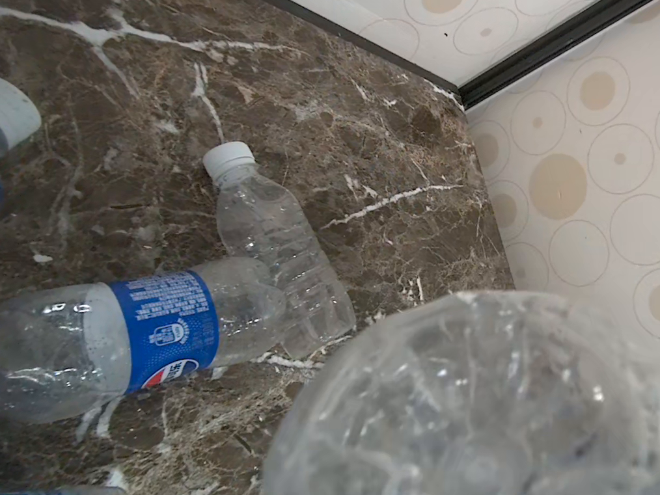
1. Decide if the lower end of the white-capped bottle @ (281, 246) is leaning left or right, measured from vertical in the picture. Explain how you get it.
Ends: lower (338, 337); upper (218, 145)
Result: right
